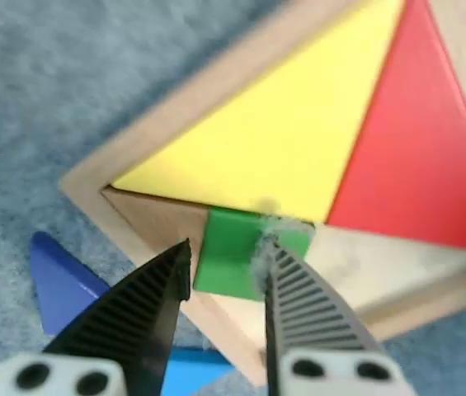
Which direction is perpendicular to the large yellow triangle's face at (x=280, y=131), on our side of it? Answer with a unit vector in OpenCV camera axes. x=0.02, y=0.48, z=-0.88
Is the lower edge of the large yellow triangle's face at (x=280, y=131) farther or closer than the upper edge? Farther
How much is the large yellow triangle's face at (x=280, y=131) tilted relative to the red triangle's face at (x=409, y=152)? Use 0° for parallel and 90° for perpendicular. 0°
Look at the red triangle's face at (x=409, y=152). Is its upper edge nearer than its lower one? Yes
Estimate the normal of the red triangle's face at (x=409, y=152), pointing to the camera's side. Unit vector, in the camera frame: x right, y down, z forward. x=0.02, y=0.48, z=-0.88
